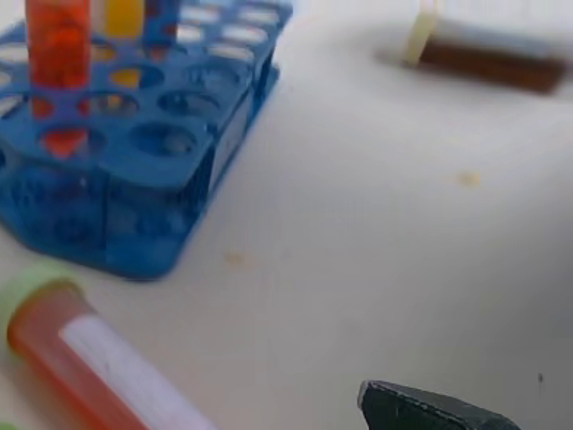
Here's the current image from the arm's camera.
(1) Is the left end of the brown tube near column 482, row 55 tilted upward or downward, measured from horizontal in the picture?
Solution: Up
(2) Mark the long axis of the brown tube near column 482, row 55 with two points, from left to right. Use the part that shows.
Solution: column 407, row 37 and column 565, row 74
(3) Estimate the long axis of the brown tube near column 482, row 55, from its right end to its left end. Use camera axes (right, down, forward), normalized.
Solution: [-0.94, -0.33, 0.00]
